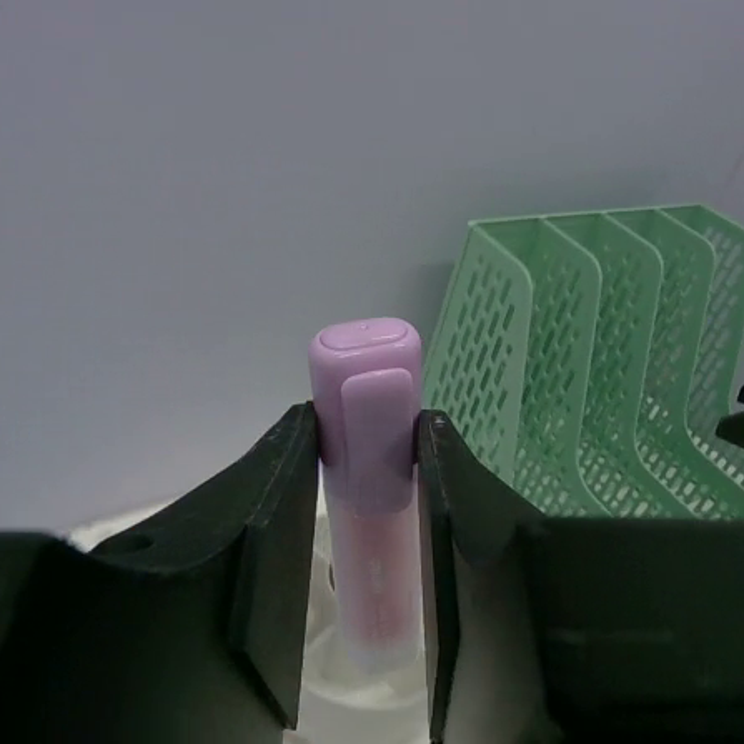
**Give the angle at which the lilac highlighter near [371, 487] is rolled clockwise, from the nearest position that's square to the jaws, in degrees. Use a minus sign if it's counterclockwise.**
-1

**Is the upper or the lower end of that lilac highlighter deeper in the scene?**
Lower.

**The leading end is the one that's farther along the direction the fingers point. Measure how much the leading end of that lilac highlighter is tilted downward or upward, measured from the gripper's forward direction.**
72 deg up.

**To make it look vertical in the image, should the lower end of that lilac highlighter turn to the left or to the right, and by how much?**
Turn it 3 deg left.

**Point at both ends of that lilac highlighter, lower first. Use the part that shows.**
[382, 671] and [362, 319]

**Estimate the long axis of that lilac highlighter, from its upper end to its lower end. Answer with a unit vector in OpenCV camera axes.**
x=0.04, y=0.82, z=0.56

